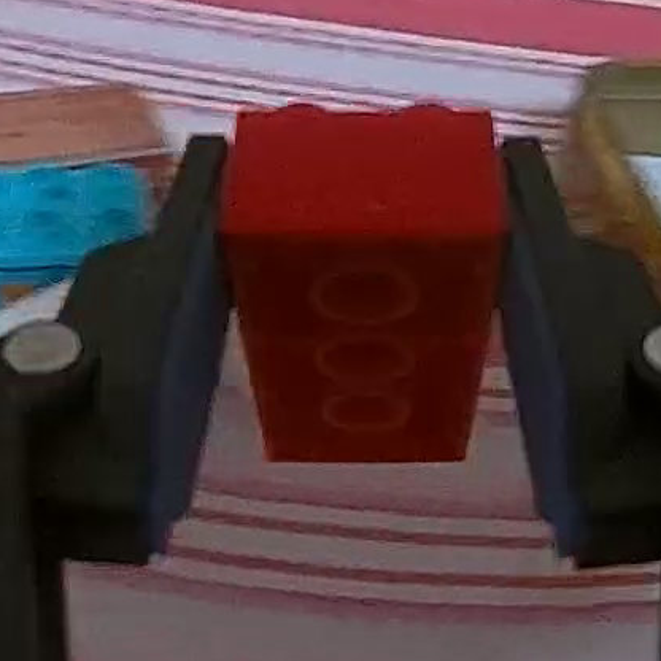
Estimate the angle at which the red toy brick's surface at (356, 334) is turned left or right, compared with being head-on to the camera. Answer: 2 deg left
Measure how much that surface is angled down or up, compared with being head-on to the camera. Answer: 55 deg down
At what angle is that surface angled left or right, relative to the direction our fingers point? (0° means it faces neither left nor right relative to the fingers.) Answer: 2 deg left
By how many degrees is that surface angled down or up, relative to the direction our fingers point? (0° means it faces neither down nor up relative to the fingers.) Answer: 15 deg down
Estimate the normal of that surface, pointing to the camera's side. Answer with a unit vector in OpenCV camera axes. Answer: x=-0.04, y=0.81, z=-0.58
